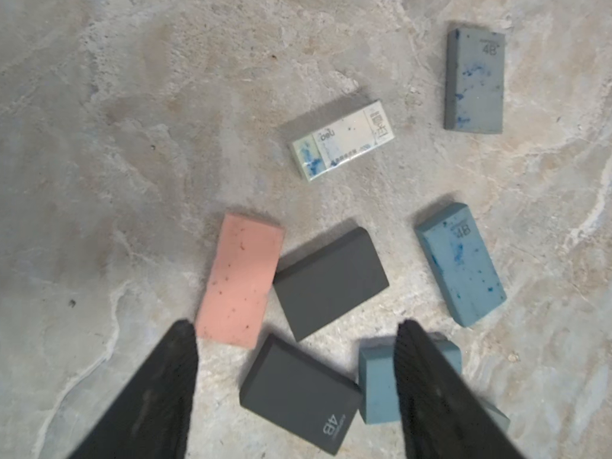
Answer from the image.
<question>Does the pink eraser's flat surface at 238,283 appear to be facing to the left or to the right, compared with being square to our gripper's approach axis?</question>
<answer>right</answer>
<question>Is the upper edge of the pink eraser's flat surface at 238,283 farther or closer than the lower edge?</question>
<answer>closer</answer>
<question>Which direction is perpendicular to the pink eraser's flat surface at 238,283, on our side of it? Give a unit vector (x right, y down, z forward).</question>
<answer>[0.24, 0.23, -0.94]</answer>
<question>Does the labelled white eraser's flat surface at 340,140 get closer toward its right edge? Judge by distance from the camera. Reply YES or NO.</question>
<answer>NO</answer>
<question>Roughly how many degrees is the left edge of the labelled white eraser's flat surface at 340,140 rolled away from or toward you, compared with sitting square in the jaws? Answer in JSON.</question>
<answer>{"direction": "toward", "degrees": 11}</answer>
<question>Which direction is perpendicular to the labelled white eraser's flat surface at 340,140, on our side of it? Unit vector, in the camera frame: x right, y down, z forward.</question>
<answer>[0.21, 0.21, -0.95]</answer>
